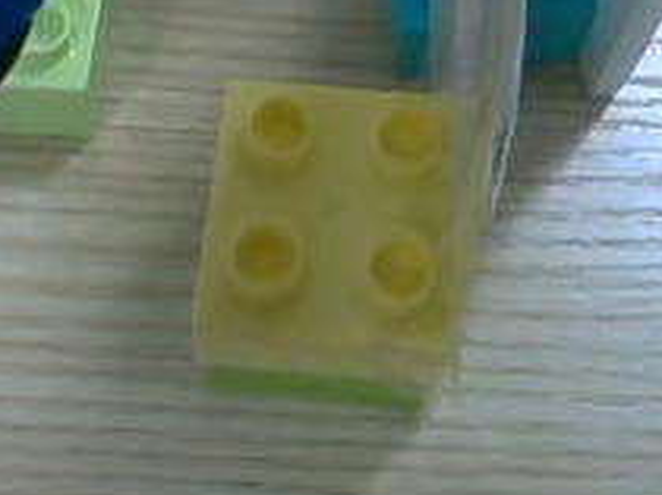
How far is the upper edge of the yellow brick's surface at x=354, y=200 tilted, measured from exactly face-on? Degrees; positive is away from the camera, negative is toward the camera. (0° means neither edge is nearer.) 18
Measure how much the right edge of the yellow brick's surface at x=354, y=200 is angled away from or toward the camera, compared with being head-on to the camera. toward by 1°
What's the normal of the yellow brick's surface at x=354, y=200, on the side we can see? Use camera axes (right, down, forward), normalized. (-0.03, -0.28, -0.96)
